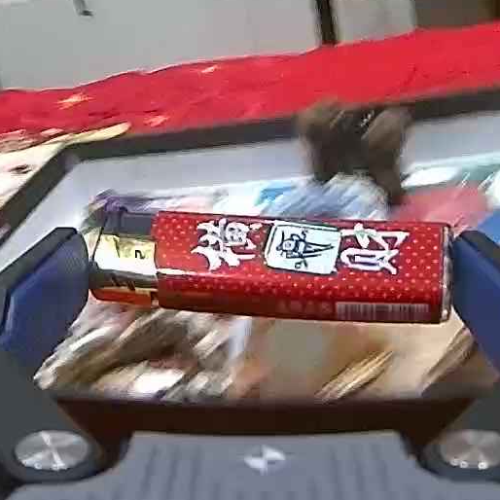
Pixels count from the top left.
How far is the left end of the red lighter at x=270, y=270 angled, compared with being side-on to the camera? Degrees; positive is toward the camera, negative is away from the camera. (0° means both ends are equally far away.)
-2
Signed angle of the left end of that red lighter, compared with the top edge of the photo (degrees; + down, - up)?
-2
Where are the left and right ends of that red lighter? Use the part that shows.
x=91, y=259 and x=450, y=273
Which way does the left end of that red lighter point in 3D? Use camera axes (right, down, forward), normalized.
[-1.00, -0.04, 0.06]
